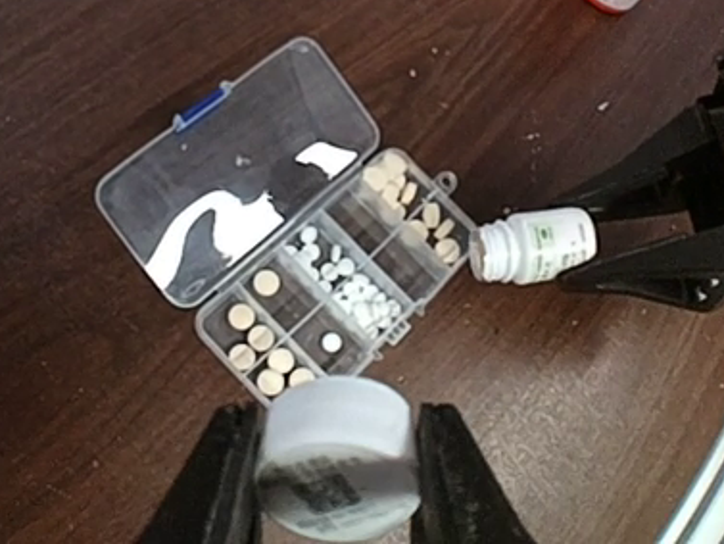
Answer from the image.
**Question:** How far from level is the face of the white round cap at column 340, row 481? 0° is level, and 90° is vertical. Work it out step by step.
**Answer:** Normal (right, down, forward): x=0.01, y=0.55, z=-0.83
Up: x=0.25, y=-0.23, z=-0.94
Result: 49 degrees

